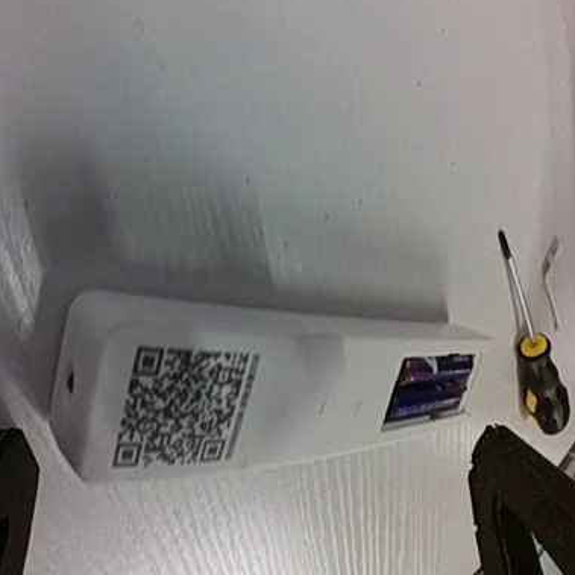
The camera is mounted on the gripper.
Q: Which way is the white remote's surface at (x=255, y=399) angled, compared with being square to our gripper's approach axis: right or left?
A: Right.
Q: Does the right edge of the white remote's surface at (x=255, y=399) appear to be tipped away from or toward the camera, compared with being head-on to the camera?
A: Away.
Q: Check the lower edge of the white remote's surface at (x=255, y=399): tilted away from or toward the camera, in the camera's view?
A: Away.
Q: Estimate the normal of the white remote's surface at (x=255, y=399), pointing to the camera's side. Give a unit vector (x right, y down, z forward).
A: [0.64, 0.27, -0.72]
